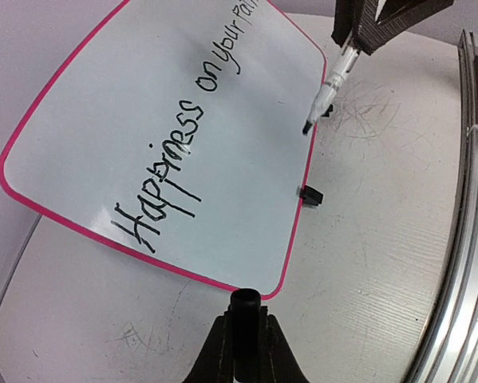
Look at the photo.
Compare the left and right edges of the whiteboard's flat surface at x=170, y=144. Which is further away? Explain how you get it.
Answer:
Normal (right, down, forward): [0.58, -0.13, -0.80]
Result: right
